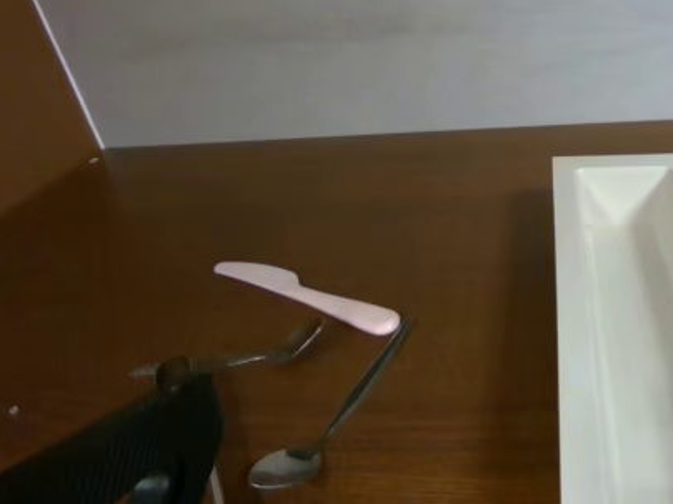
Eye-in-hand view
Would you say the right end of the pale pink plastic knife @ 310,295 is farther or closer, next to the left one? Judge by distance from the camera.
closer
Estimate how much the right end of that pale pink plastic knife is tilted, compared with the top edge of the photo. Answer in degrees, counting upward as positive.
-22
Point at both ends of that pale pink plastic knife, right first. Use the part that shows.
396,329 and 219,258
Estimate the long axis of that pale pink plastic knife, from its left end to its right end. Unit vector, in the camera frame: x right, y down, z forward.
(0.69, 0.24, -0.69)
